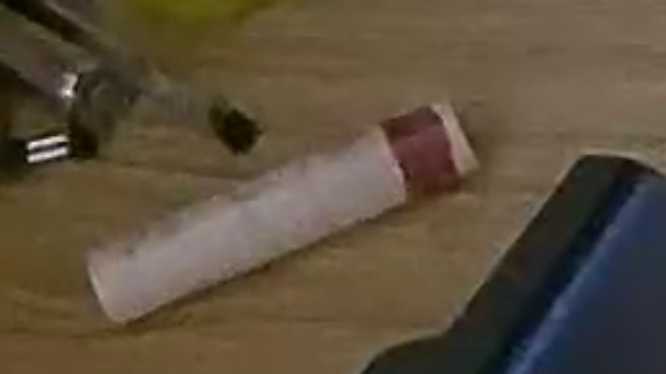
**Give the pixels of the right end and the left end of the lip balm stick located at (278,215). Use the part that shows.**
(467,131) and (92,298)

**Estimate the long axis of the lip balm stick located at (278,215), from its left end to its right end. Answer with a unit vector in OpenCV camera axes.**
[0.90, -0.40, -0.15]

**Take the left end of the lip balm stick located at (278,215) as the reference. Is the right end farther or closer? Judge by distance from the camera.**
Closer

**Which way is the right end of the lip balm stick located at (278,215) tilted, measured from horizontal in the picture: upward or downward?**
Up

